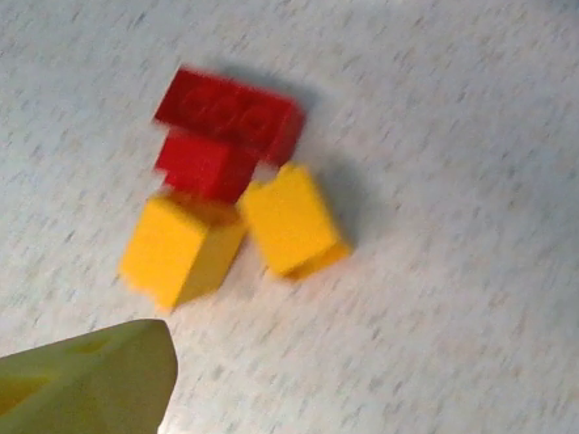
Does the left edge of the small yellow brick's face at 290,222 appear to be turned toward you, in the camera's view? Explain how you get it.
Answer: Normal (right, down, forward): (-0.32, -0.19, -0.93)
Result: no
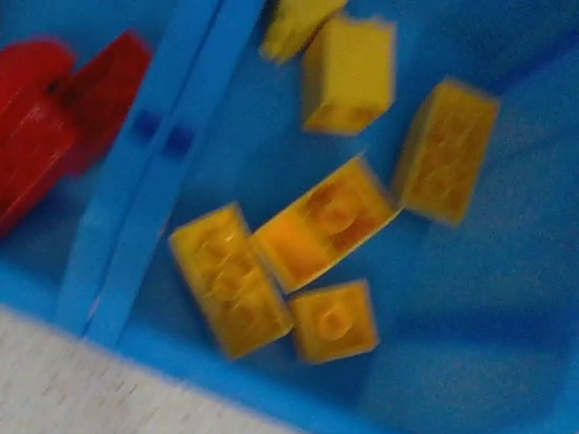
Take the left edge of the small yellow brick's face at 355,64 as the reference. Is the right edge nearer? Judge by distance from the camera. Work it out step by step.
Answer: Normal (right, down, forward): (0.34, -0.22, -0.92)
Result: no
